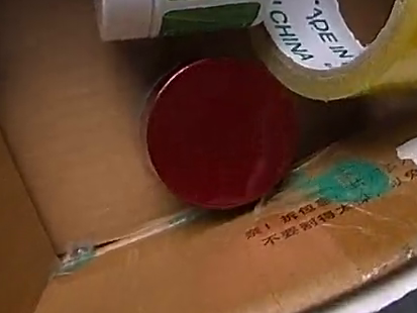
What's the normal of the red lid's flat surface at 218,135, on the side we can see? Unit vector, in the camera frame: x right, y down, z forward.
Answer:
(0.18, 0.19, -0.97)
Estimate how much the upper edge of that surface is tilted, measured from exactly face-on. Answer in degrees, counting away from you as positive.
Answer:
-9
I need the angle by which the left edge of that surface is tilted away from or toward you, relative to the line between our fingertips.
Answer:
6 degrees toward
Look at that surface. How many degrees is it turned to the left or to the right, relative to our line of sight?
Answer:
11 degrees right
